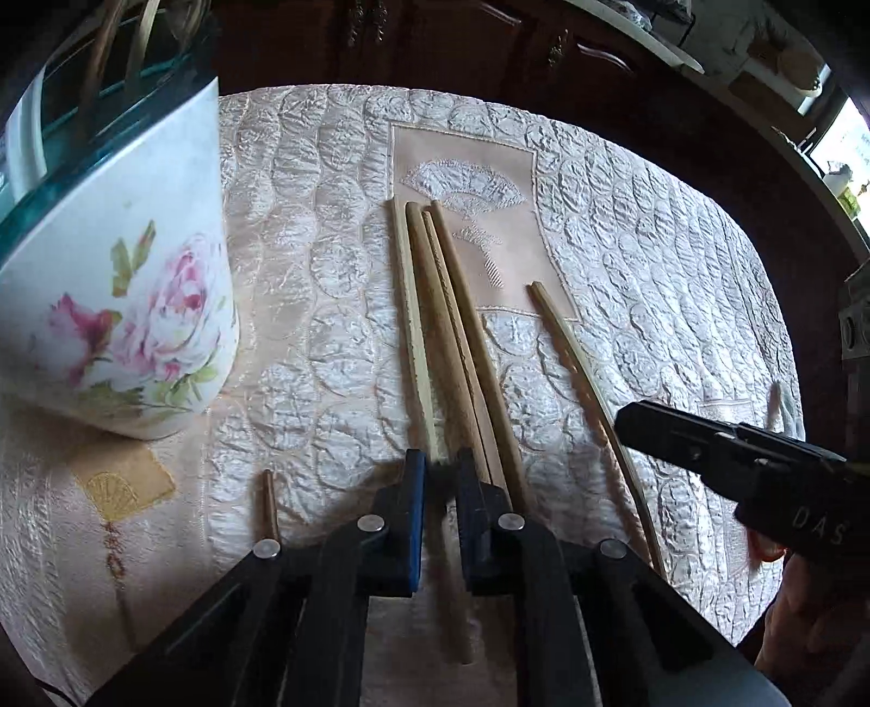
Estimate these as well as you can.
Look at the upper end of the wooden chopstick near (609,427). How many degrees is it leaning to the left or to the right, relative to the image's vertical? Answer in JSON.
{"direction": "left", "degrees": 24}
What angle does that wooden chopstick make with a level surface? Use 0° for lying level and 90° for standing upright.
3°
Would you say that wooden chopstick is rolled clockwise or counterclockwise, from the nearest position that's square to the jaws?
CCW
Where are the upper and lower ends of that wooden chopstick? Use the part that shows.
(532,283) and (664,578)
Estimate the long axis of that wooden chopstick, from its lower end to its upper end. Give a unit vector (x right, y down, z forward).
[-0.34, -0.84, 0.42]
